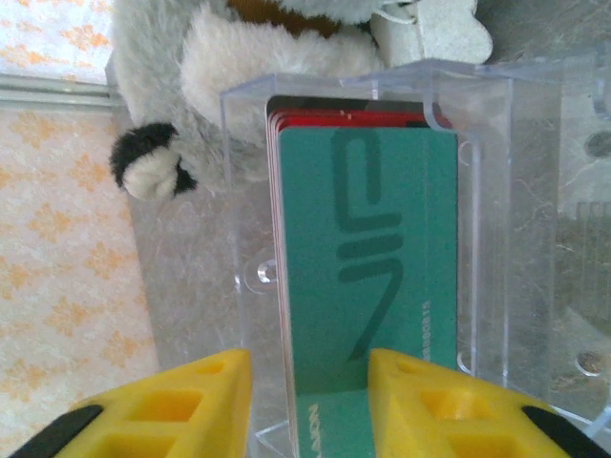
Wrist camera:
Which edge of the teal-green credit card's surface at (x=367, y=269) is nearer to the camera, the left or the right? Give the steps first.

Normal (right, down, forward): [0.36, 0.12, -0.92]
Result: Left

